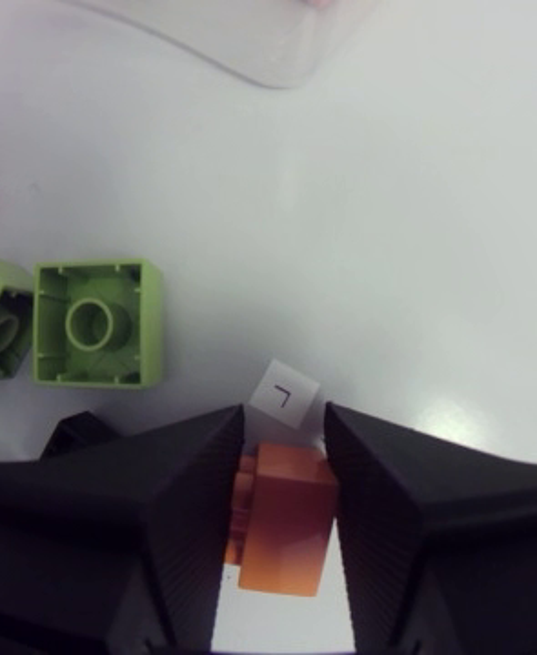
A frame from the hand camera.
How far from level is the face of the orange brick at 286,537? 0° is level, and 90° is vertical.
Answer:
3°
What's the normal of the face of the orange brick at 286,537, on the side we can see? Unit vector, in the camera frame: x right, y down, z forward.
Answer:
[-0.01, -0.07, -1.00]
